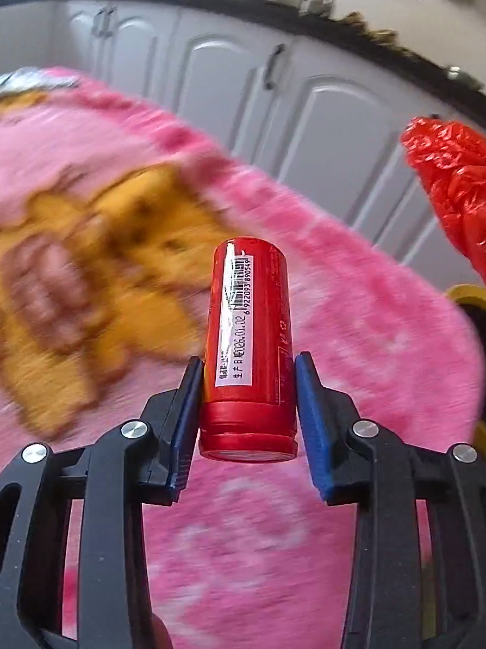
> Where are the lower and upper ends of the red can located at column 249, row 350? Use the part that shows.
column 245, row 463 and column 252, row 237
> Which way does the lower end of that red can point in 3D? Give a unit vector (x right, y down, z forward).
x=-0.04, y=0.85, z=-0.52
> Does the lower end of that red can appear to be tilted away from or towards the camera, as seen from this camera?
Towards
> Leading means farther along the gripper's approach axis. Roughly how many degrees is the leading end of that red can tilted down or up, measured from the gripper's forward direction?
Up by 37°
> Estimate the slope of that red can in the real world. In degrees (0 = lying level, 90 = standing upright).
4°
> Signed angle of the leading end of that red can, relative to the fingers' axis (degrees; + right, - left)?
3
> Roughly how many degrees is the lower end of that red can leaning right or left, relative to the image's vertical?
Left by 2°
